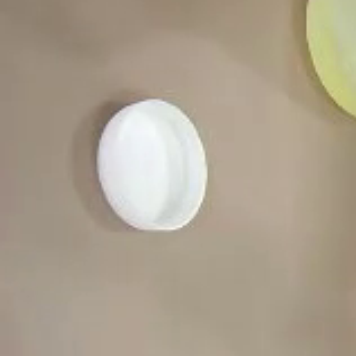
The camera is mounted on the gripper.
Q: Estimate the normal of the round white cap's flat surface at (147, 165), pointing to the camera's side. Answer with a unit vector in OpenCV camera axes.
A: [0.62, -0.07, -0.78]
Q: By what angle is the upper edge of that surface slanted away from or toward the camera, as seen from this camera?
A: 5 deg away
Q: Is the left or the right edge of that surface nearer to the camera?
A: left
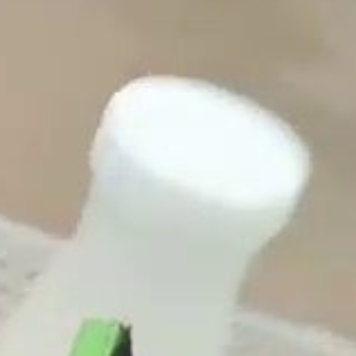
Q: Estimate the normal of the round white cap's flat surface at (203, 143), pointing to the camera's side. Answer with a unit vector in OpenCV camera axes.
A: [0.29, -0.76, -0.58]
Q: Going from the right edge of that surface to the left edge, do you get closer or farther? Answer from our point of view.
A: closer
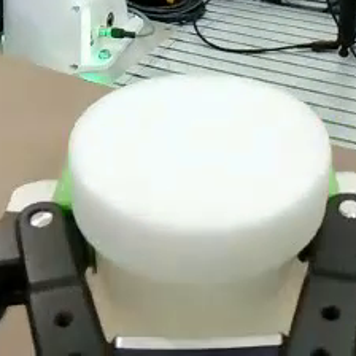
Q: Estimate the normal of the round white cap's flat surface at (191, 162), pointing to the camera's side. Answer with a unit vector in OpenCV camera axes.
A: [-0.04, -0.76, -0.65]
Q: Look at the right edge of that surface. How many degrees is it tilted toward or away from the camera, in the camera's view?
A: 3 deg toward
